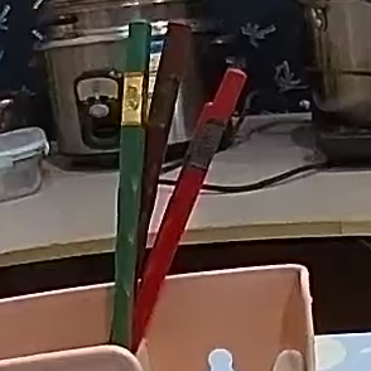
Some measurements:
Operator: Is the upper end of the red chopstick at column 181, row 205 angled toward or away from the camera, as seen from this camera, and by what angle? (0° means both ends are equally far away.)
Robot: 4° away
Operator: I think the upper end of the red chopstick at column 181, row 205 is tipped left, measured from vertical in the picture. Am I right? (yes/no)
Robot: No
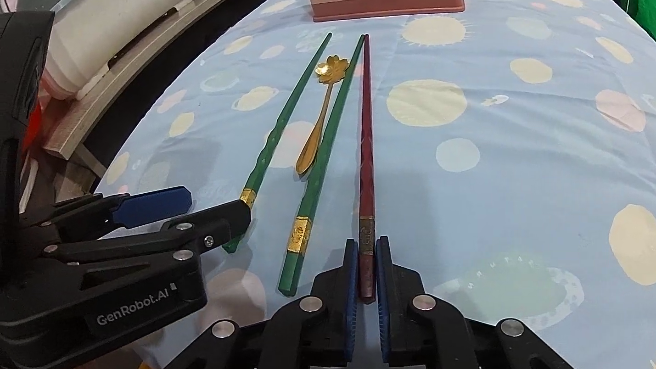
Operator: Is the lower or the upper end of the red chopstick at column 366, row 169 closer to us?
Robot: Lower
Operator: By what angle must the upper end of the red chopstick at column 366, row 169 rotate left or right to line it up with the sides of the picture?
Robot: 0°
